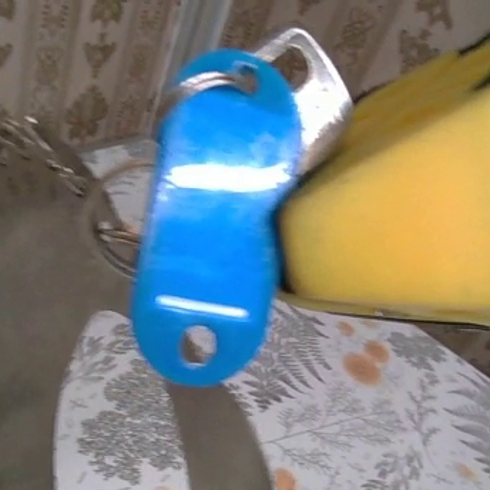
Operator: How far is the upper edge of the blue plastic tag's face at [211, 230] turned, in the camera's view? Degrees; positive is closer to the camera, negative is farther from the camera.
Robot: -3
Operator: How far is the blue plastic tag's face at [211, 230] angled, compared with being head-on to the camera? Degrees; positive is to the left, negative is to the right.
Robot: -16
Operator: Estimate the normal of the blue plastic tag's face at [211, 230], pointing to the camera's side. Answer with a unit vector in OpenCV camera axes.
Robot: x=0.33, y=-0.02, z=-0.94
